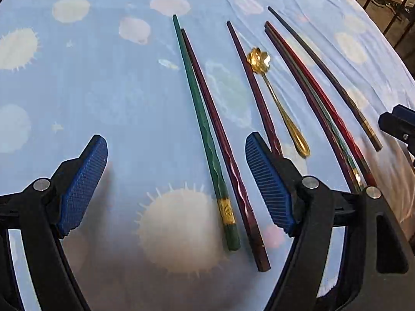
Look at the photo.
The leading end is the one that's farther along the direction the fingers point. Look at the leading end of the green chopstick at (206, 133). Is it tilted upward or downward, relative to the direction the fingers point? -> Upward.
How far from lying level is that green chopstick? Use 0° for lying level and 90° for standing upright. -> 1°.
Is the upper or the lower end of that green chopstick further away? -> The upper end.
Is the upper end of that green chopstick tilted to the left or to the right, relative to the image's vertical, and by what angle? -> To the left by 15°.
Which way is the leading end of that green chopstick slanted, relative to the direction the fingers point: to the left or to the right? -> To the left.
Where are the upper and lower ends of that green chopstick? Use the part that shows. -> (173, 15) and (235, 250)
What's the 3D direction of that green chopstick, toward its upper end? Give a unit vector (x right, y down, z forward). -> [-0.24, -0.93, 0.28]
